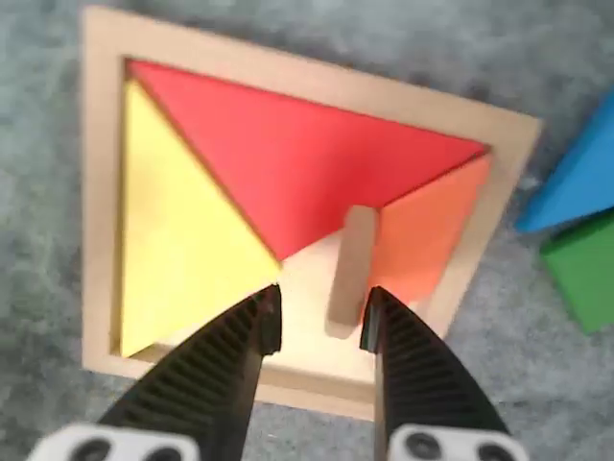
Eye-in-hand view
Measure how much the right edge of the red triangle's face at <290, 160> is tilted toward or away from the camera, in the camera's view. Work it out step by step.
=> Normal (right, down, forward): [-0.09, 0.47, -0.88]
Result: 7° toward the camera
